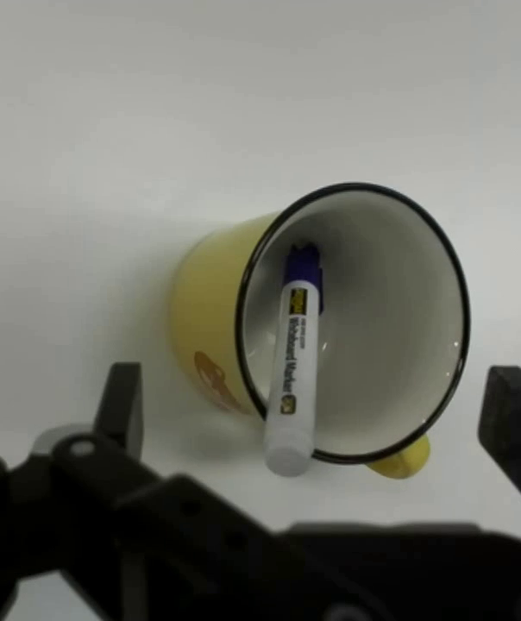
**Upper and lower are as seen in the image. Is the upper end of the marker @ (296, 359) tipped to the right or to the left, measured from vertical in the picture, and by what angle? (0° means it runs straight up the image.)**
5° to the right

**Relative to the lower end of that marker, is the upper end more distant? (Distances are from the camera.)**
yes

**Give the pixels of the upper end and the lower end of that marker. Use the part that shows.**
(306, 244) and (285, 476)

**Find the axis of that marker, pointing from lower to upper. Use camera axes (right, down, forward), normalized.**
x=0.10, y=-0.55, z=0.83

